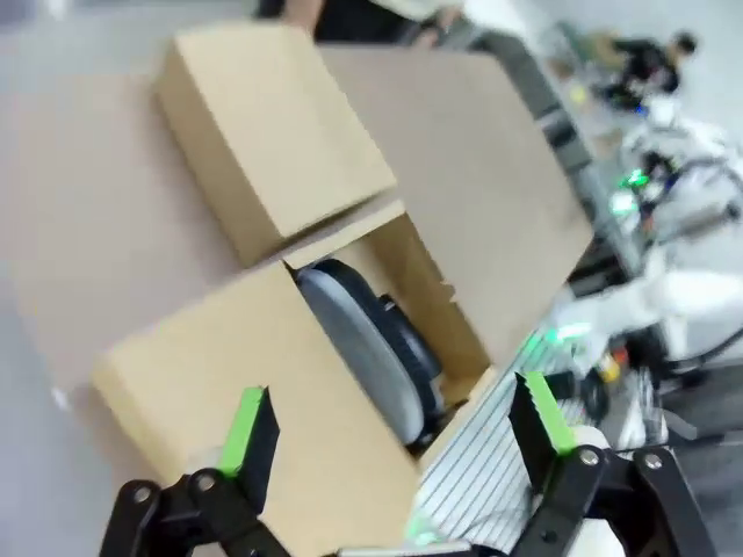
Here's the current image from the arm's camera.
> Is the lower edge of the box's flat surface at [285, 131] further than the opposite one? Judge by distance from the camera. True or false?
False.
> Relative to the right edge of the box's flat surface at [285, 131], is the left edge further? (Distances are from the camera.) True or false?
False.
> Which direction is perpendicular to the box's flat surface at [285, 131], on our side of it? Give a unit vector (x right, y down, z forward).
x=0.61, y=-0.27, z=-0.75
